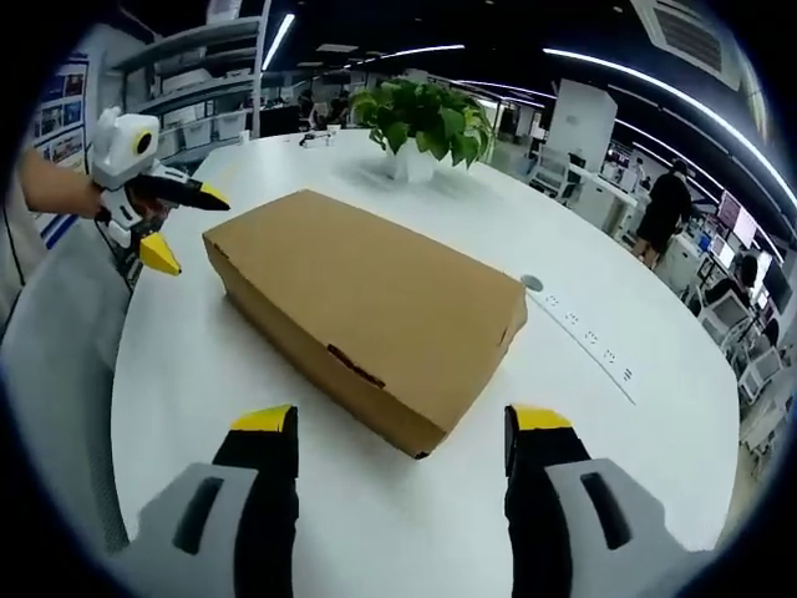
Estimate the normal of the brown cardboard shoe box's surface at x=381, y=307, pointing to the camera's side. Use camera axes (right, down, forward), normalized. [0.10, -0.73, -0.68]
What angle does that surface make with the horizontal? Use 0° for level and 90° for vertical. 0 deg
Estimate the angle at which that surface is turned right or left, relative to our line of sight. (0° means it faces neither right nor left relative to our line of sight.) right by 5 deg
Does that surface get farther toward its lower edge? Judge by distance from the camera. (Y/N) N
